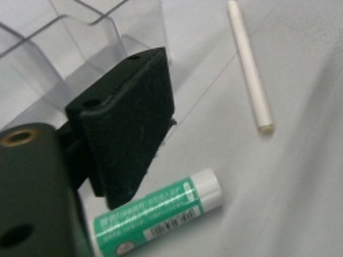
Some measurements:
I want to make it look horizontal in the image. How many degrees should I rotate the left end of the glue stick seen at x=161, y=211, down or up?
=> turn it up by 24 deg
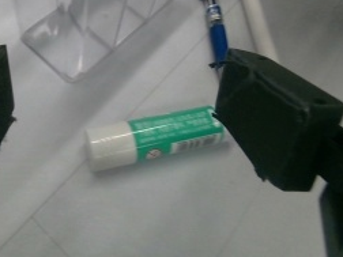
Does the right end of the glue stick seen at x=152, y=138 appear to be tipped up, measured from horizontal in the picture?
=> yes
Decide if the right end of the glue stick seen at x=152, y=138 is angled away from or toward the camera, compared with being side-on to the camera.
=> away from the camera
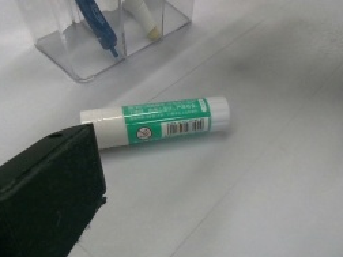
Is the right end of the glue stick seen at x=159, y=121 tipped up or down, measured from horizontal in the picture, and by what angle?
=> up by 7 deg
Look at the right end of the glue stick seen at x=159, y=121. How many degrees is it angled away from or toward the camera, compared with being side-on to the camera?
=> away from the camera by 8 deg
